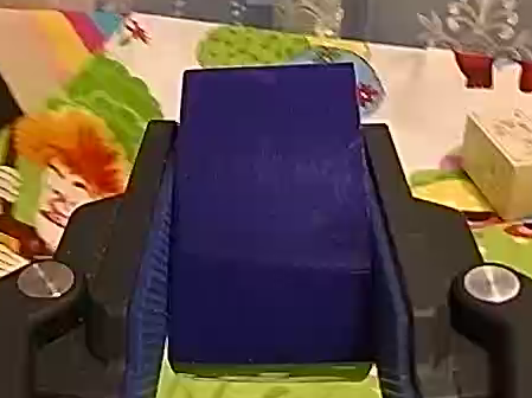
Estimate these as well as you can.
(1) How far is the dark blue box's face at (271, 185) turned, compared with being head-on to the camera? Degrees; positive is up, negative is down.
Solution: 22
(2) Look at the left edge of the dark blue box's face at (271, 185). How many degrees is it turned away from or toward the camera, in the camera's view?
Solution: 4° away from the camera
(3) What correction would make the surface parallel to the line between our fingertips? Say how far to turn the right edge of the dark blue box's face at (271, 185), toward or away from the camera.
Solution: turn it 5° away from the camera
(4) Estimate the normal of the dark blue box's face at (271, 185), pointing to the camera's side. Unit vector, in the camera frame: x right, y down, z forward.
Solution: [-0.07, -0.35, -0.93]
